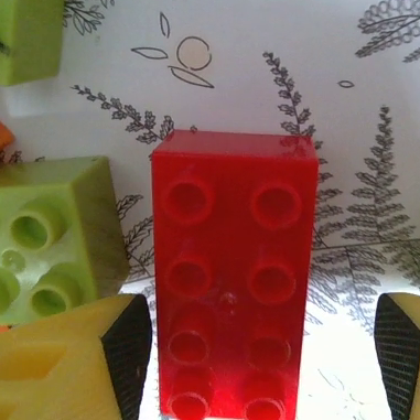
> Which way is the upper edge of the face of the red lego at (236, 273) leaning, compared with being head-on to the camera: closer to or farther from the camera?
closer to the camera
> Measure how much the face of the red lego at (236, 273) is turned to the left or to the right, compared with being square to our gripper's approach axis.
to the left by 1 degree
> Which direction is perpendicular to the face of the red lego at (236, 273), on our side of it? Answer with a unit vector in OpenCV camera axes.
(-0.12, 0.41, -0.91)
